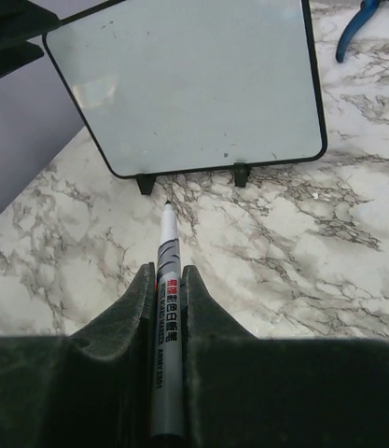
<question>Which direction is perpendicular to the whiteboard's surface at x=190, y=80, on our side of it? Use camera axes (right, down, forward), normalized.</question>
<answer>[-0.34, 0.68, -0.65]</answer>
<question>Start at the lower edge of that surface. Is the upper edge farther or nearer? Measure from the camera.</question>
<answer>nearer</answer>
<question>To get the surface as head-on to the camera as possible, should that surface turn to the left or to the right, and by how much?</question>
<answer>turn it to the right by 22°</answer>
